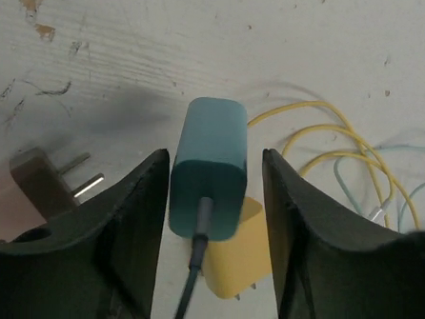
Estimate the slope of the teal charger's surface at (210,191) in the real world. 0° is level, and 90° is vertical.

33°

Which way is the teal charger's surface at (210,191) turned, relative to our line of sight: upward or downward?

downward

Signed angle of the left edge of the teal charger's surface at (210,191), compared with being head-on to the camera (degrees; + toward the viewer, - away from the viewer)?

-3

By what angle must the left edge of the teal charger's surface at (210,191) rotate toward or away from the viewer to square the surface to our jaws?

turn it 1° away from the viewer

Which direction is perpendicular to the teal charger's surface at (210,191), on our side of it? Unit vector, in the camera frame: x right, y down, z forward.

[-0.04, 0.46, -0.89]

